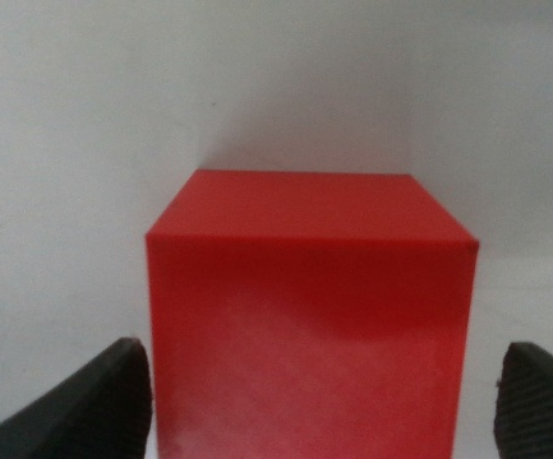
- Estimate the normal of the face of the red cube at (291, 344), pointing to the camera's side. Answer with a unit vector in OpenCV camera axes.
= (0.02, 0.23, -0.97)
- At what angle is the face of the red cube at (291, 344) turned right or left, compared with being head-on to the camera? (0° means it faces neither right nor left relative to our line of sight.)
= 3 degrees right
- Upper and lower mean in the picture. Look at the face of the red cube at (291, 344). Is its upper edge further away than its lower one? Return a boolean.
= False
